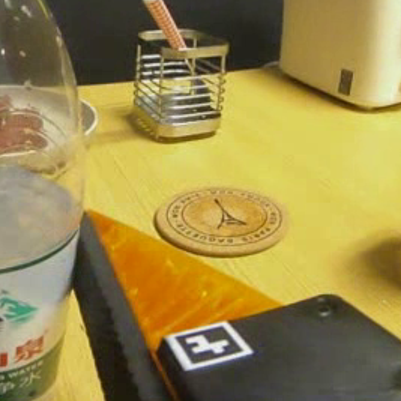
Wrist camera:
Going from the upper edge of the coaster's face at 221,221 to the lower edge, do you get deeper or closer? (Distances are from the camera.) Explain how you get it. Normal (right, down, forward): [0.16, -0.84, -0.52]
Result: closer
